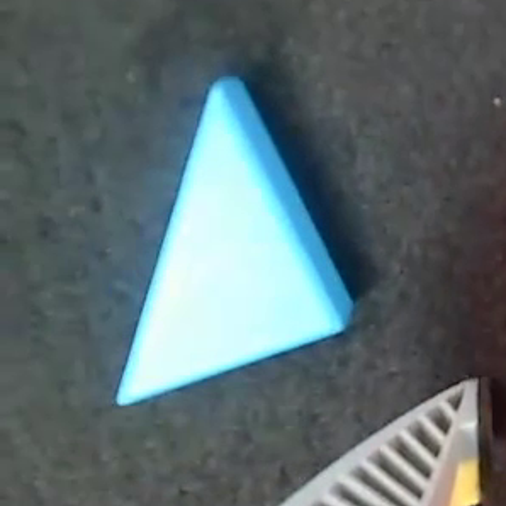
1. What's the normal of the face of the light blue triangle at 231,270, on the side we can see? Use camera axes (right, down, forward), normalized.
[-0.33, 0.32, -0.89]
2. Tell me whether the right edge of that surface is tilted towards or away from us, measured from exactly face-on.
Towards.
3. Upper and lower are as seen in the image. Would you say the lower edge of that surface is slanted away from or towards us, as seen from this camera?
Away.
